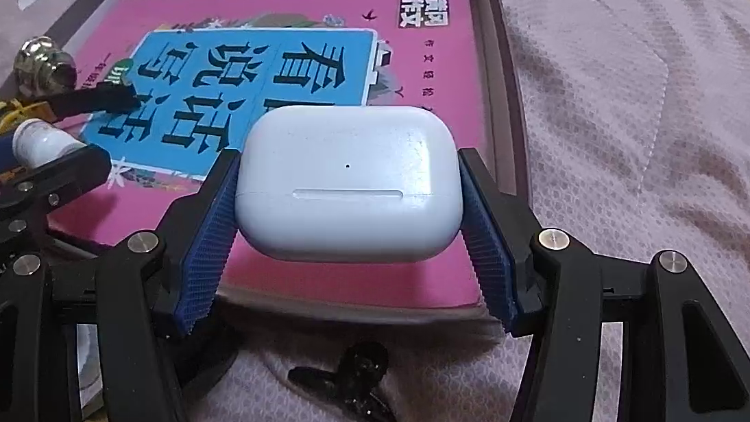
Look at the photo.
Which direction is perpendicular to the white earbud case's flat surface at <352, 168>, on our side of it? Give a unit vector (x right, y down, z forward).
(0.03, -0.35, -0.94)
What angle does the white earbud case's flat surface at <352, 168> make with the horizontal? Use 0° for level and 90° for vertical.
6°
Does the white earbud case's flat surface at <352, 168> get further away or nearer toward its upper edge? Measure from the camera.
Further away
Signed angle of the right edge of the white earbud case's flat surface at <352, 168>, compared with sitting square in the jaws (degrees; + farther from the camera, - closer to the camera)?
-1
